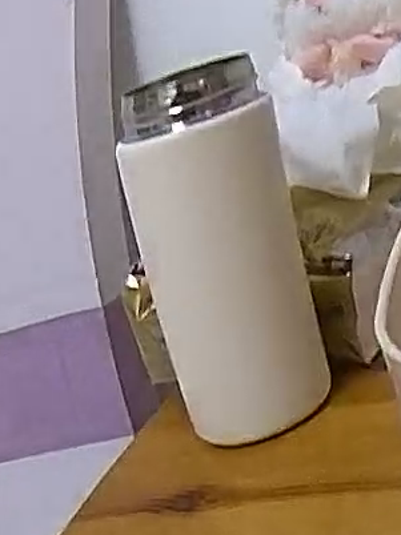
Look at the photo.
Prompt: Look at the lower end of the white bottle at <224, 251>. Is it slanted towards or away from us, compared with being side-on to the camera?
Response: away from us

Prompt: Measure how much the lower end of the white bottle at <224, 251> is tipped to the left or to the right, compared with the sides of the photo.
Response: 14° to the right

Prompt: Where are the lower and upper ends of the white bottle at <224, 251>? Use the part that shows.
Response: <276, 432> and <186, 69>

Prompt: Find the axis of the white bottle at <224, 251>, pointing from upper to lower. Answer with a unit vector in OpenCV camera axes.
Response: (0.30, 0.91, 0.30)

